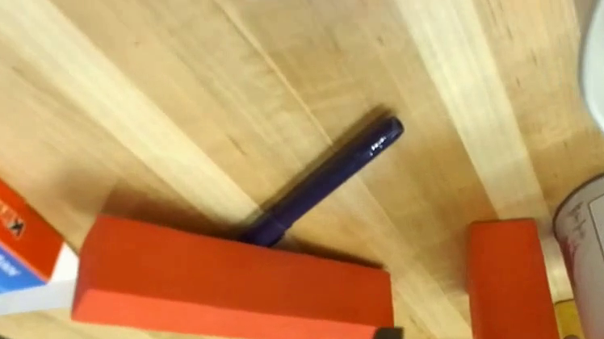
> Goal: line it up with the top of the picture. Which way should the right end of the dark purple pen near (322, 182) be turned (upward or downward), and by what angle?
turn it 39° downward
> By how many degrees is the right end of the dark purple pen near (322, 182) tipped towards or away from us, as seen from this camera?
35° towards us
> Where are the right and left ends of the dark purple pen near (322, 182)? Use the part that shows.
(398, 119) and (244, 246)
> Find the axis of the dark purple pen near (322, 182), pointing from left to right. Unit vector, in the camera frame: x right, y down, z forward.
(0.62, -0.54, -0.57)
